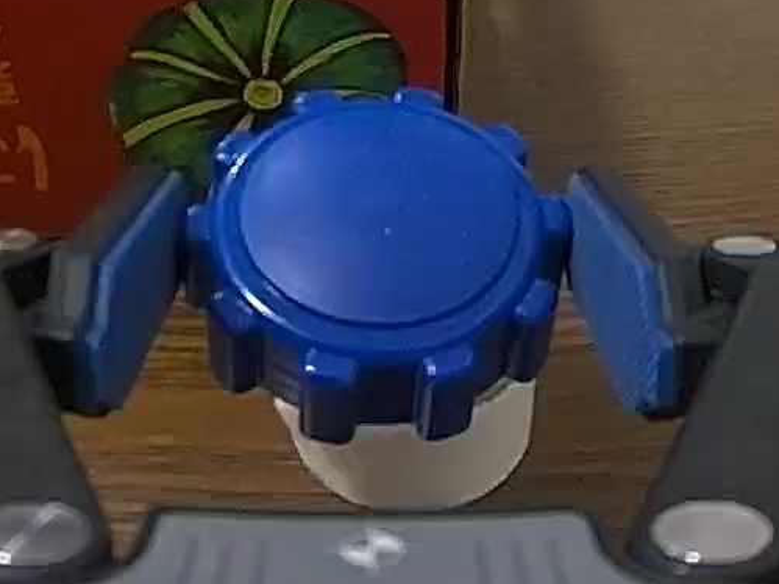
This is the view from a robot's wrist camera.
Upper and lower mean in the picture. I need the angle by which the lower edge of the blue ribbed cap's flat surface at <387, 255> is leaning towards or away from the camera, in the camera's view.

36° towards

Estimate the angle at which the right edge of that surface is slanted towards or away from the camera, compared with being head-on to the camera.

3° away

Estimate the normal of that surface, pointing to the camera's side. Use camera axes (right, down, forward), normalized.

[0.04, -0.57, -0.82]

